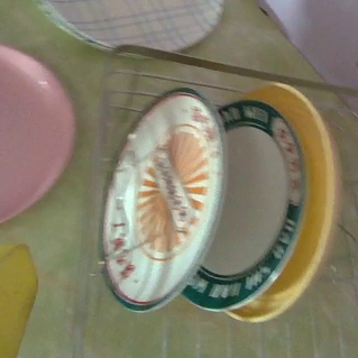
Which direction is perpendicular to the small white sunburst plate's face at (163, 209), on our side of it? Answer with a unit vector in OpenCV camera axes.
(-0.81, -0.24, -0.54)

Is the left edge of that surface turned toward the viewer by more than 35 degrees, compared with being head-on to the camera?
no

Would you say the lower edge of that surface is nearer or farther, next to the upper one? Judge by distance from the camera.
nearer

